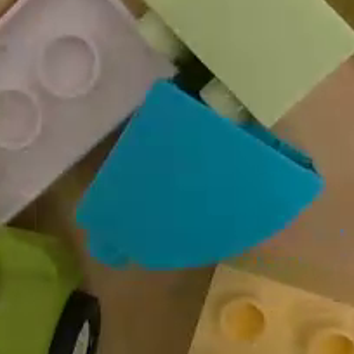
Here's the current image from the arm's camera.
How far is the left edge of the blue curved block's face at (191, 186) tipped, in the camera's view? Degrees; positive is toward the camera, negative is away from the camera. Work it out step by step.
Normal (right, down, forward): (-0.15, 0.17, -0.98)
Result: -7
